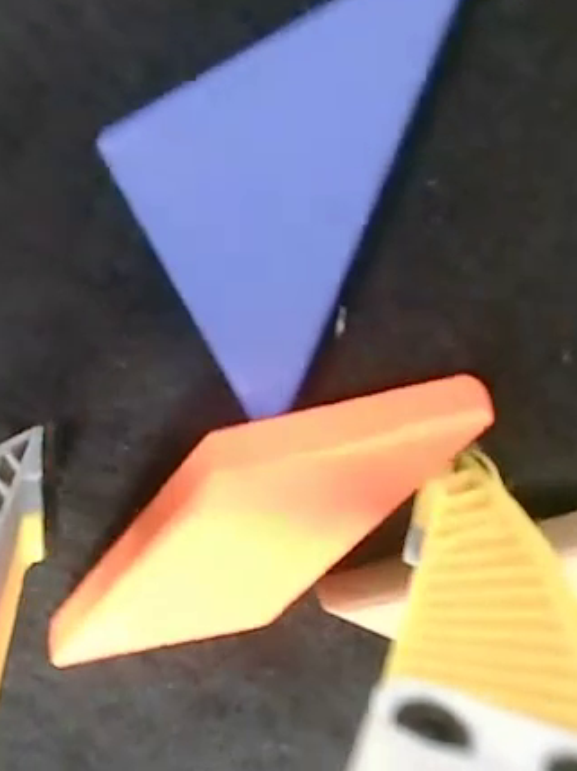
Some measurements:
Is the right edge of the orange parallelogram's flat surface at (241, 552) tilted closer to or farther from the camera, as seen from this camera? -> farther
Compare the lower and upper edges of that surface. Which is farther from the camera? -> lower
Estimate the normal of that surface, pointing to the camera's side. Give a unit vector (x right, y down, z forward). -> [0.28, 0.68, -0.68]
